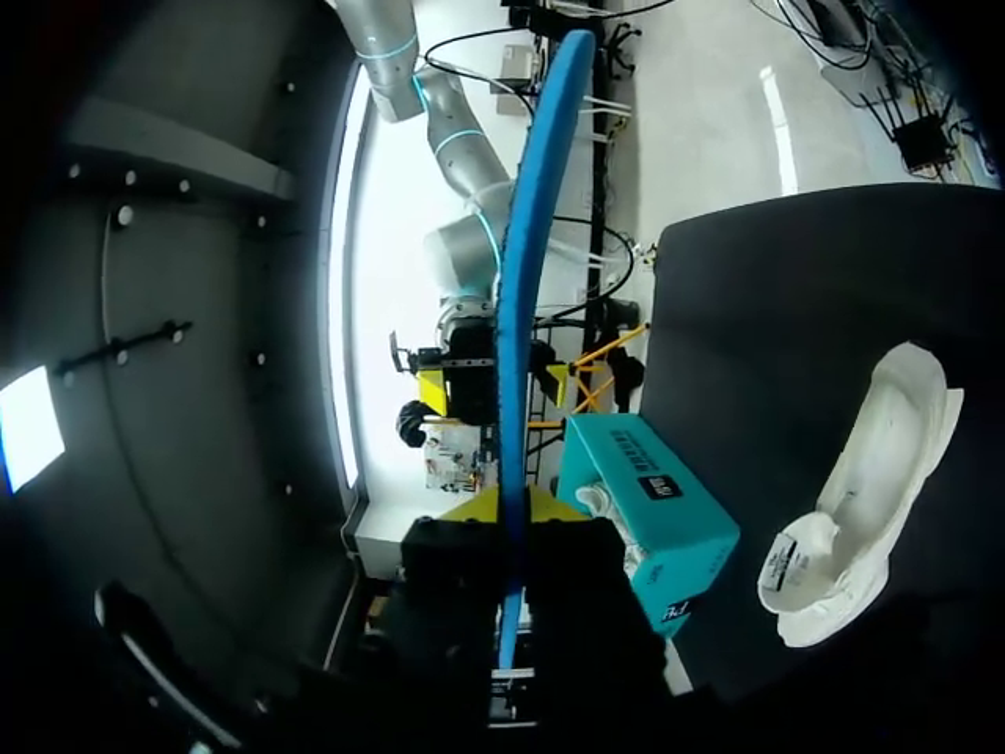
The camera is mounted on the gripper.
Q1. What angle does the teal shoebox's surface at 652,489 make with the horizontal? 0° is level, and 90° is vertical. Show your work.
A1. Normal (right, down, forward): [0.04, -0.95, -0.30]
Up: [-1.00, -0.04, -0.05]
Result: 90 deg

